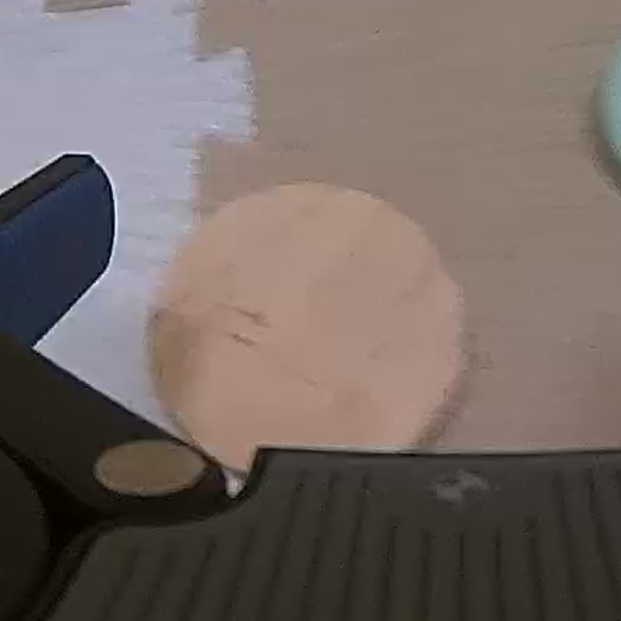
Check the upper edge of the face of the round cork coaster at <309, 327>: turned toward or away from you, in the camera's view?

away

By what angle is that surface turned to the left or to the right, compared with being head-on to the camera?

8° left

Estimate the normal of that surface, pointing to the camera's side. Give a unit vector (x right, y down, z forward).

(-0.13, -0.22, -0.97)

